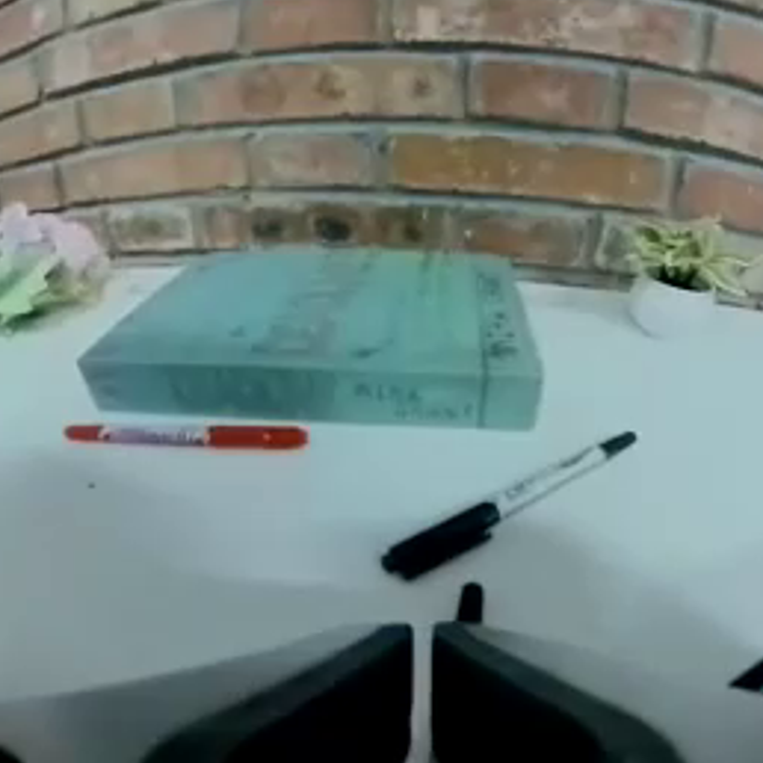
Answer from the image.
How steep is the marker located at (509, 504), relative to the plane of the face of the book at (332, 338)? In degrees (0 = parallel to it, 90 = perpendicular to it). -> 3 deg.
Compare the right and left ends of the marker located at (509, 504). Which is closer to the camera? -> The left end.
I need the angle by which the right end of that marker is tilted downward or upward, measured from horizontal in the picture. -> Upward by 30 deg.
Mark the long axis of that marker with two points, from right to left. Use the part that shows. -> (631, 431) and (386, 572)
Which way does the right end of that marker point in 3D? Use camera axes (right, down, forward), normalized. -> x=0.87, y=-0.28, z=0.41
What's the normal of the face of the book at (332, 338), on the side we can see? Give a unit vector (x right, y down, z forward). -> x=-0.04, y=-0.81, z=-0.59
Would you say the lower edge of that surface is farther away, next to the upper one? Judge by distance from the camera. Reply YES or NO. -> NO
